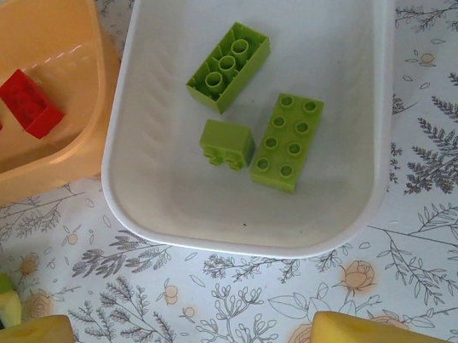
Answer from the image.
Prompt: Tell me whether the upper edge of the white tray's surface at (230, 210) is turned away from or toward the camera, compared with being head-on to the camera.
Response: away from the camera

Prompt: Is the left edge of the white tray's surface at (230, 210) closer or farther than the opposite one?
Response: farther

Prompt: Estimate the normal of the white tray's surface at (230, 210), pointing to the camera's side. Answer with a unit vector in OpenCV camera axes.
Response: [-0.17, -0.31, -0.94]

